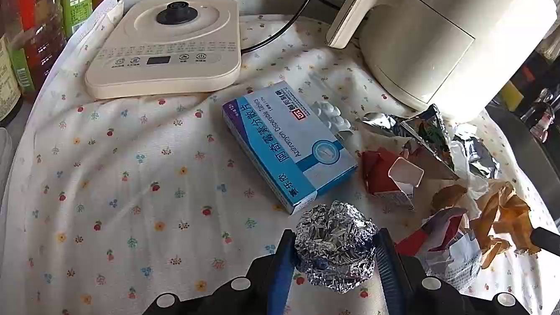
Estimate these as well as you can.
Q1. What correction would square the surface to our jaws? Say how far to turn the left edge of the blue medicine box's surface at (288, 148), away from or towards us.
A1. turn it away from us by 16°

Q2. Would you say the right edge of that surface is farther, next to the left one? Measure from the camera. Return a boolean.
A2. true

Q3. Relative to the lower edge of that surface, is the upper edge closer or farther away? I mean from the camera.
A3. farther away

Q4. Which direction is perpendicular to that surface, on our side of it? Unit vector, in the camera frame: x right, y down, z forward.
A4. (0.11, -0.51, -0.85)

